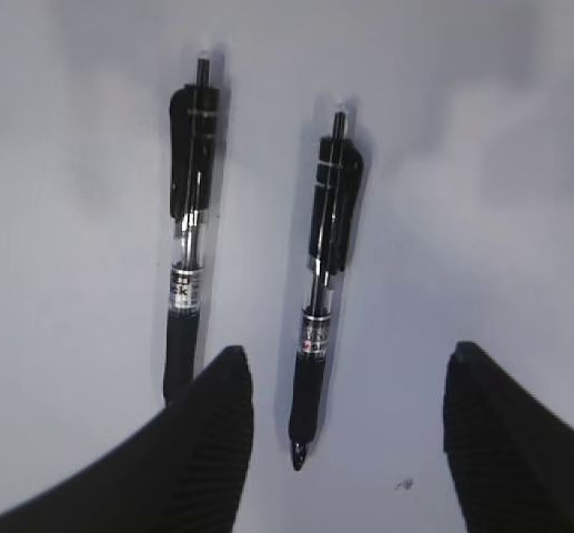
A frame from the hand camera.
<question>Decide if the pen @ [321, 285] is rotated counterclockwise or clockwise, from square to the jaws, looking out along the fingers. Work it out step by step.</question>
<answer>Ends: upper [347, 111]; lower [295, 470]
Axis, lower to upper (right, down, forward): [0.11, -0.92, -0.37]
Fingers: [0.08, -0.45, 0.89]
Result: clockwise</answer>
